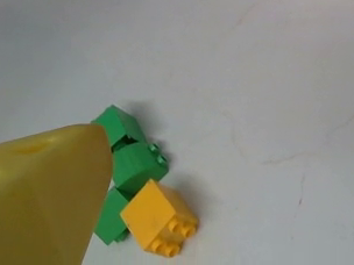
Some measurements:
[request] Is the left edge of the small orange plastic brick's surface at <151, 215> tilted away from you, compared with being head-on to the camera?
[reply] Yes
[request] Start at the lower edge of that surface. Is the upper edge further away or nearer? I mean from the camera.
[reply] Further away
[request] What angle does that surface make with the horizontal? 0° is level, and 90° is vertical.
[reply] 1 degree
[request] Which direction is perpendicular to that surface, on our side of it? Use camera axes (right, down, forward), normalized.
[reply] x=-0.55, y=-0.37, z=-0.75
